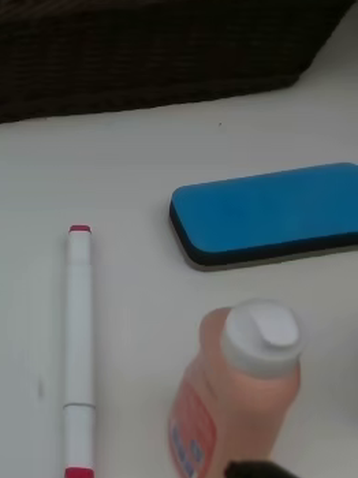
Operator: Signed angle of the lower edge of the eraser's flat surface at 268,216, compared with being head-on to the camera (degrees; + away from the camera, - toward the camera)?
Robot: -44
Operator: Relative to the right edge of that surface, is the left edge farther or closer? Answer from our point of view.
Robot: closer
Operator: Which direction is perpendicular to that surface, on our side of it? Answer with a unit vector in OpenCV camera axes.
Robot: [0.17, -0.65, -0.74]
